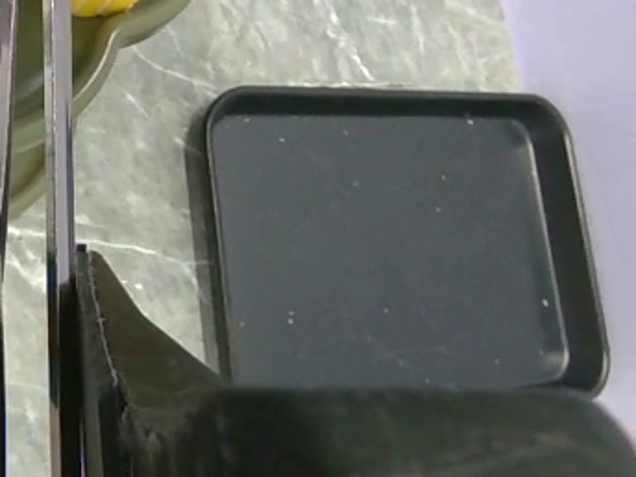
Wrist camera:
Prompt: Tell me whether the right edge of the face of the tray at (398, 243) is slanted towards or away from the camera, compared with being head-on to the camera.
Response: away

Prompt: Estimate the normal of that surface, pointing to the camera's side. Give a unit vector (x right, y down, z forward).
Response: (0.63, -0.09, -0.77)

